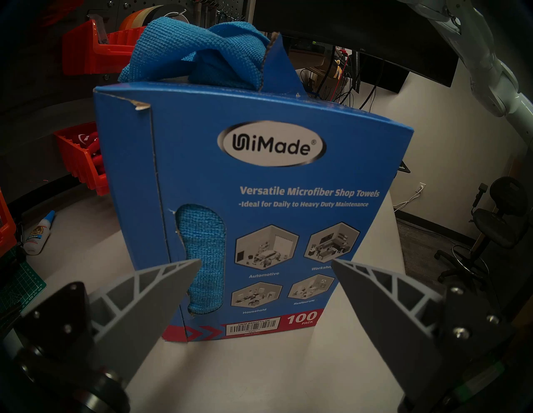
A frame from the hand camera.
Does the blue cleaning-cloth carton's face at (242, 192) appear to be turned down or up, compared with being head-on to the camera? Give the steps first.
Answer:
Normal (right, down, forward): x=0.21, y=0.54, z=-0.82
Result: down
